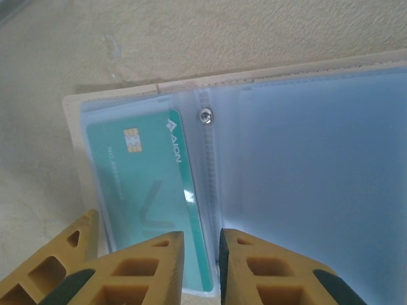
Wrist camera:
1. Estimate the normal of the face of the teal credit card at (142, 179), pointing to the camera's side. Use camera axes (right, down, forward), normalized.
[-0.44, 0.21, -0.87]
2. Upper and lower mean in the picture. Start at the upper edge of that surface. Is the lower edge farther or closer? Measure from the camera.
Farther.
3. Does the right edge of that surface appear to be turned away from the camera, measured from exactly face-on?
No.
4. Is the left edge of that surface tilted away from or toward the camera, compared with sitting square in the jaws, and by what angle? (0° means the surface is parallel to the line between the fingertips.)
26 deg away from the camera.
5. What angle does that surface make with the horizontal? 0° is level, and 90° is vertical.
1 deg.
